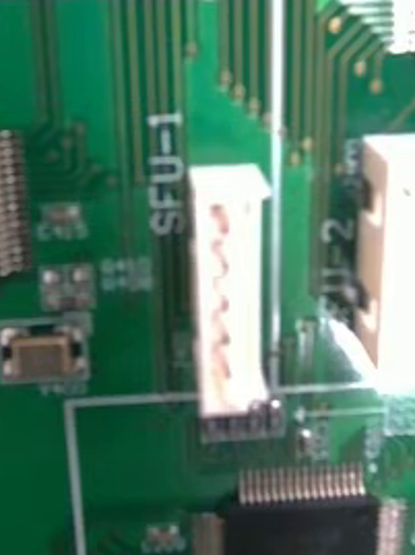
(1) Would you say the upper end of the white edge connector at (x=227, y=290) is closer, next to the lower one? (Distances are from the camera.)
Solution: yes
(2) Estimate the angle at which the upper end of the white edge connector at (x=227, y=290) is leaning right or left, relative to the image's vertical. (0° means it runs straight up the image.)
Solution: 1 degree left
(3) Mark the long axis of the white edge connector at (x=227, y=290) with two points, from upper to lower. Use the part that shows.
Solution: (x=224, y=165) and (x=230, y=417)
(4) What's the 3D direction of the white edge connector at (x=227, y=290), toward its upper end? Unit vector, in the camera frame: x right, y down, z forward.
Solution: x=-0.03, y=-0.94, z=-0.34
